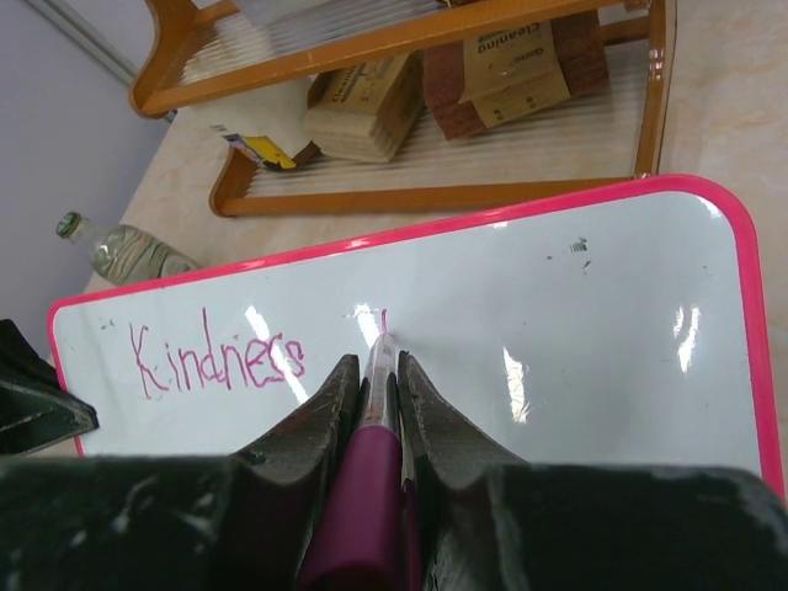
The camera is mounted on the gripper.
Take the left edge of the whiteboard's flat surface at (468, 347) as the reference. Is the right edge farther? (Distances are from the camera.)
no
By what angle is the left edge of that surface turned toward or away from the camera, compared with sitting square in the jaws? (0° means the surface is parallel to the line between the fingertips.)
28° away
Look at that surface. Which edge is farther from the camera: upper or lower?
lower
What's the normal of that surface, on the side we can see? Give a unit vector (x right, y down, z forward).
x=-0.46, y=0.14, z=-0.88
